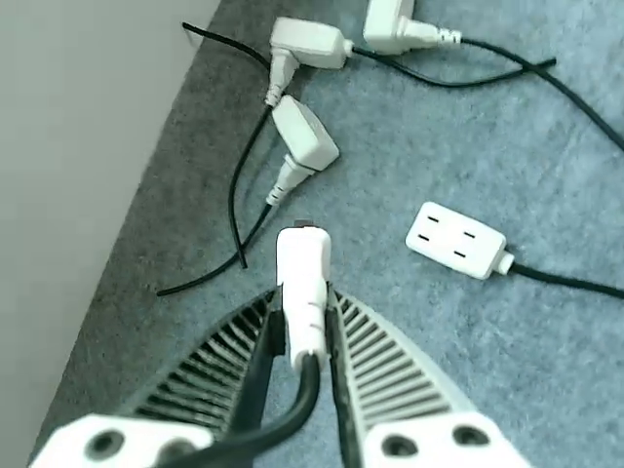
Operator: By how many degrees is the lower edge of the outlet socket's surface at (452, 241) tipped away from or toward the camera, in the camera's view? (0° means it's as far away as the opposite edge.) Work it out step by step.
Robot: Normal (right, down, forward): (-0.38, -0.11, -0.92)
Result: toward by 6 degrees
